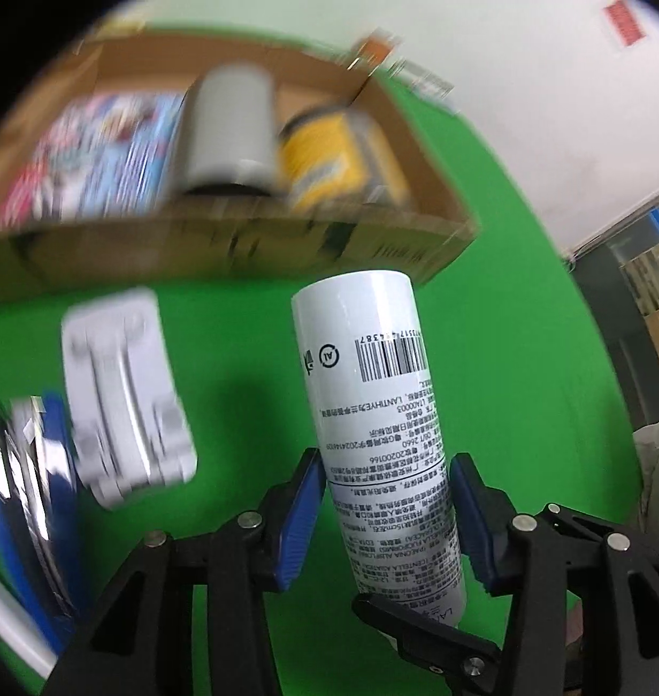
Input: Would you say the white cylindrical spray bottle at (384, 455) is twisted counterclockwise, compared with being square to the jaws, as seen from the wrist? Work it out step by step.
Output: Ends: upper (347, 273); lower (425, 634)
Axis, lower to upper (right, down, forward): x=-0.18, y=-0.97, z=0.19
Fingers: x=0.16, y=-0.20, z=0.97
Result: yep
